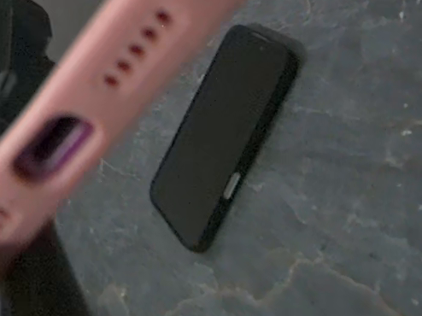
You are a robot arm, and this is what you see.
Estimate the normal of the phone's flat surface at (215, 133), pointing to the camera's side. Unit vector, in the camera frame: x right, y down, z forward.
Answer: [-0.70, -0.34, -0.63]
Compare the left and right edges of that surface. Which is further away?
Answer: Left.
